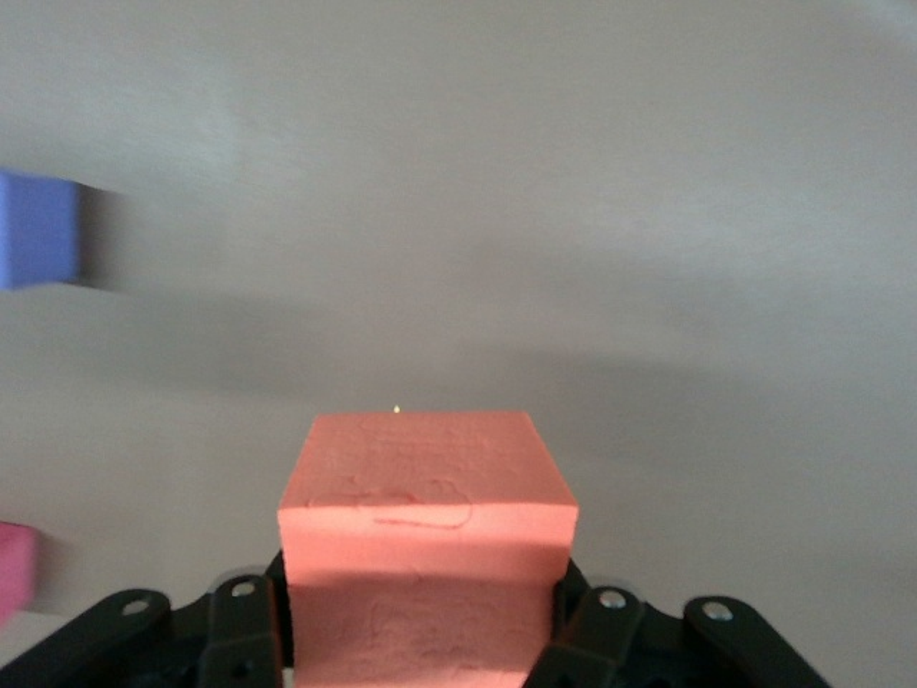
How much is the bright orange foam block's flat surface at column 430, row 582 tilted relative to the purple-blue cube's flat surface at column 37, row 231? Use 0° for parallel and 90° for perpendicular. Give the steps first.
Normal (right, down, forward): x=0.10, y=0.25, z=-0.96
Other normal: x=0.99, y=0.14, z=0.07
Result: 86°
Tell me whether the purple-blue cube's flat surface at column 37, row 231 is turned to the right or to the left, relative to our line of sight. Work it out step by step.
Normal (right, down, forward): x=0.99, y=0.14, z=0.07
Result: to the right
